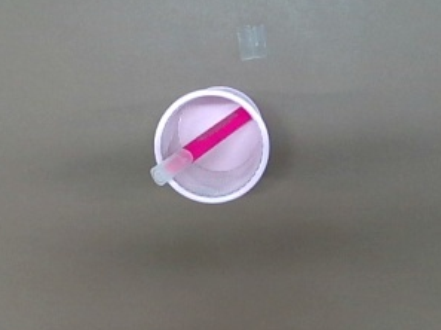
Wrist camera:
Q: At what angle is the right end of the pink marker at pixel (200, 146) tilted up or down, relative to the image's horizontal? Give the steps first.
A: Ends: right (247, 111); left (154, 180)
Result: 36° up
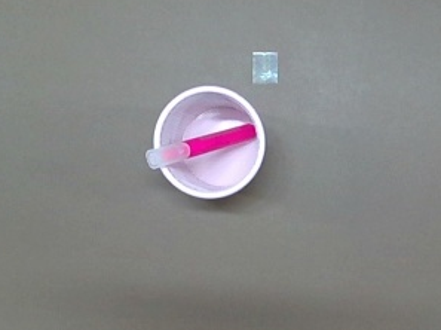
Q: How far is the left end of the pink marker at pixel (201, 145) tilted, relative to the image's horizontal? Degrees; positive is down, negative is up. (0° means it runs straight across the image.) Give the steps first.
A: Ends: left (147, 161); right (256, 130)
Result: 16
